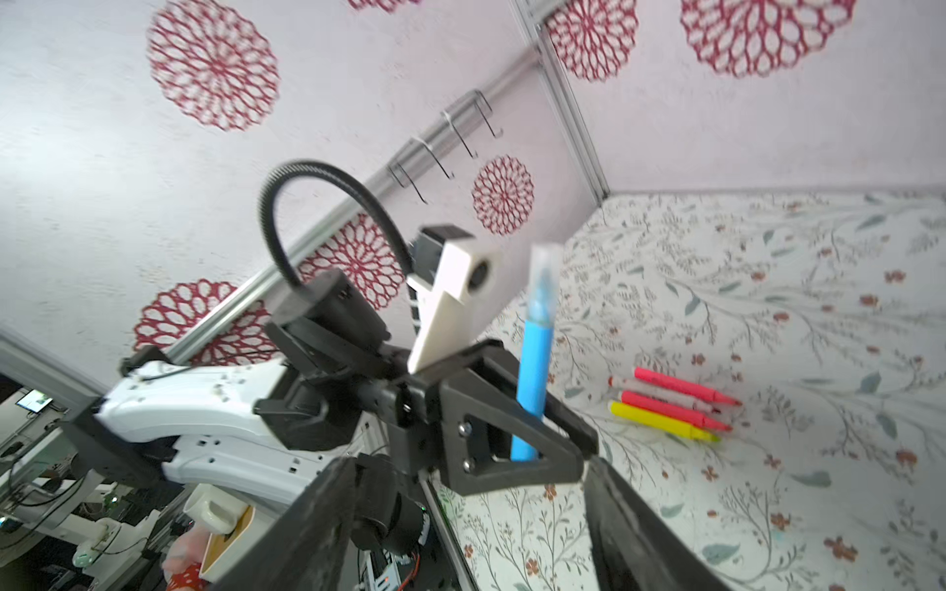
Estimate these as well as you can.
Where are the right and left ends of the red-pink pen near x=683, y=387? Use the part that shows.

x=741, y=404 and x=633, y=372

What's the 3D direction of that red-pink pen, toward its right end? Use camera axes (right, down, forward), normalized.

[0.60, 0.11, -0.79]

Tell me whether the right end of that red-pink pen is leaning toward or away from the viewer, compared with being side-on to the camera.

Toward the viewer

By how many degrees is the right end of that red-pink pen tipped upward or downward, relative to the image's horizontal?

Downward by 17 degrees

